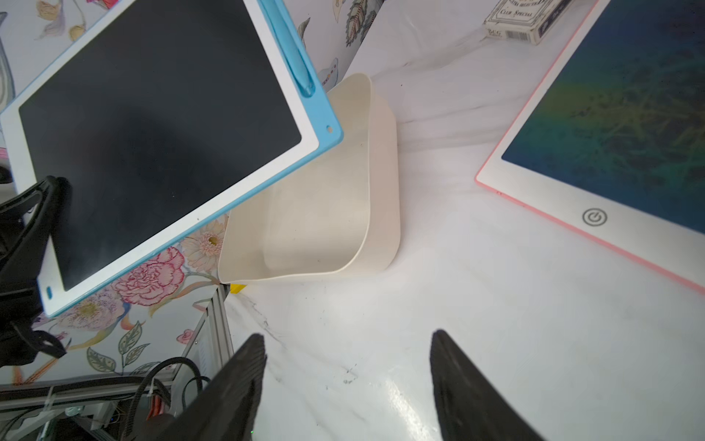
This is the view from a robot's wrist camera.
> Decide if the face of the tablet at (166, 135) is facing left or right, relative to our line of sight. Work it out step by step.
Normal (right, down, forward): x=-0.21, y=0.00, z=-0.98
Result: Left
